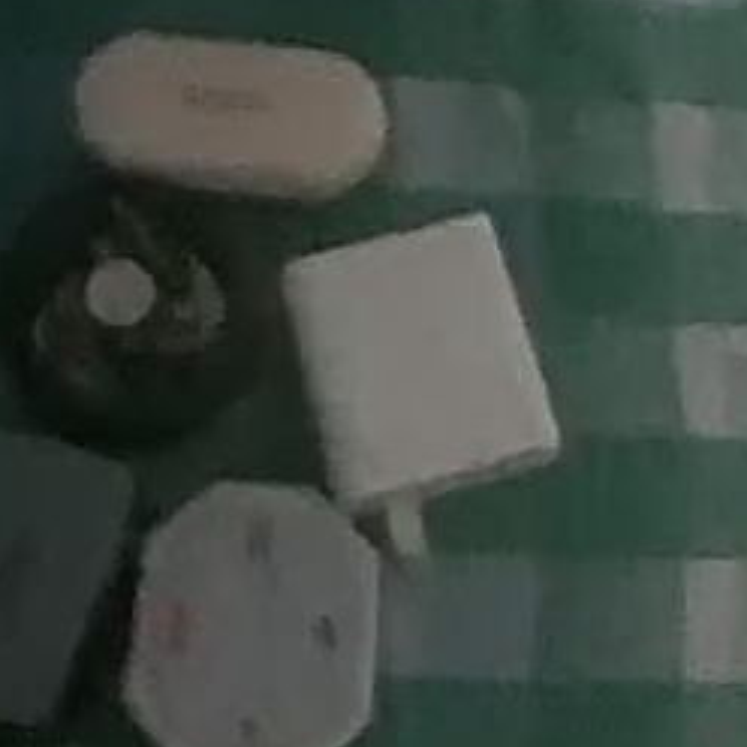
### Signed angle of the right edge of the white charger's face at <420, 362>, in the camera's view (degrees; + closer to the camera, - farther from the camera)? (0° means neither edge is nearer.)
-4

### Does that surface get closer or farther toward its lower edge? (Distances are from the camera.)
closer

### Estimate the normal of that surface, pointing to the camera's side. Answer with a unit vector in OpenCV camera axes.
[0.04, -0.26, -0.96]

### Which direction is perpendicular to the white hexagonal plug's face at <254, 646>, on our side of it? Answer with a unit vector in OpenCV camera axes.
[0.04, -0.24, -0.97]

